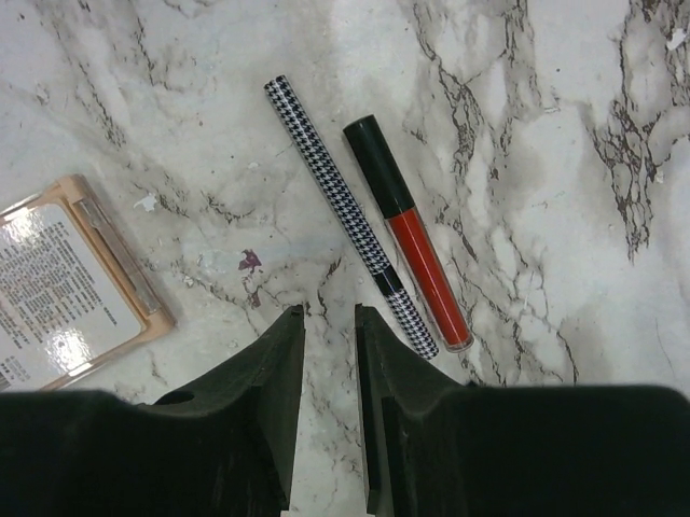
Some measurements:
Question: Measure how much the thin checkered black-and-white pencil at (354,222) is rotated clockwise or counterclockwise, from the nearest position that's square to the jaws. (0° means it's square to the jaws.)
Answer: Counterclockwise by 33°.

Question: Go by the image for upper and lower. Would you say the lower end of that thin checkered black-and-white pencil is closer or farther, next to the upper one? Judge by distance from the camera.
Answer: Farther.

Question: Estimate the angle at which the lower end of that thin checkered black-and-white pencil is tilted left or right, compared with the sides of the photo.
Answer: Right by 29°.

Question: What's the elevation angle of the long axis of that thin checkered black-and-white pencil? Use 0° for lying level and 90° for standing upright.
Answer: 1°.

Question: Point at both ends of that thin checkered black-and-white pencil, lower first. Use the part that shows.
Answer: (430,358) and (273,79)

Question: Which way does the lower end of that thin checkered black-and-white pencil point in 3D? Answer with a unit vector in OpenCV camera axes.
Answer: (0.49, 0.85, 0.20)

